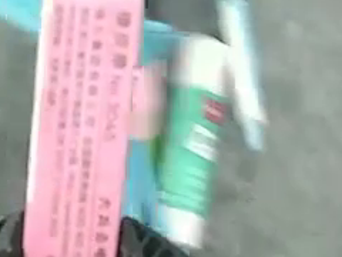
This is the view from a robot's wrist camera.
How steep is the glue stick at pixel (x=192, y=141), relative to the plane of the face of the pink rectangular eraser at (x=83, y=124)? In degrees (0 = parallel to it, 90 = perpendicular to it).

17 degrees

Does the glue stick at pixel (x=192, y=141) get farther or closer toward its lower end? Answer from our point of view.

closer

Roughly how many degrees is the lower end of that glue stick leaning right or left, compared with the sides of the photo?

left by 7 degrees

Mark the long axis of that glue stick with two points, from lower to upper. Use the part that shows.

(x=179, y=246) and (x=205, y=35)

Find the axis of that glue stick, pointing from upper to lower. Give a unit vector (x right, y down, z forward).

[-0.12, 0.97, -0.19]

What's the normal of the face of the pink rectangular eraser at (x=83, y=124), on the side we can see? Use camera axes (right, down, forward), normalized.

[0.10, 0.11, -0.99]

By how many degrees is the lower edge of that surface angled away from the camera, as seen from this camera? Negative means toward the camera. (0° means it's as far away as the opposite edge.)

6

